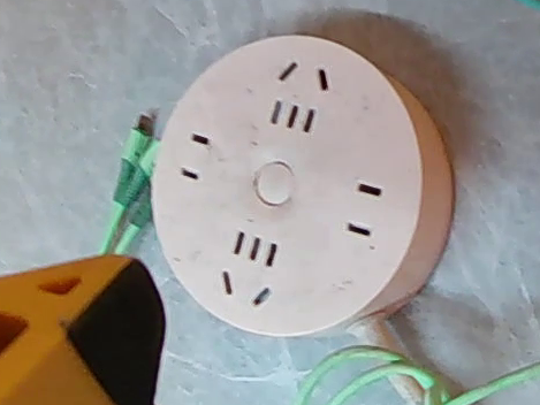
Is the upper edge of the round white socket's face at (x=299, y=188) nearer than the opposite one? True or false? False
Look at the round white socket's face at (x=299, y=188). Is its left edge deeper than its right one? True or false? True
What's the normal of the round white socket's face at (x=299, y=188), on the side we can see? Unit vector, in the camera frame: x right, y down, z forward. (-0.48, -0.15, -0.86)
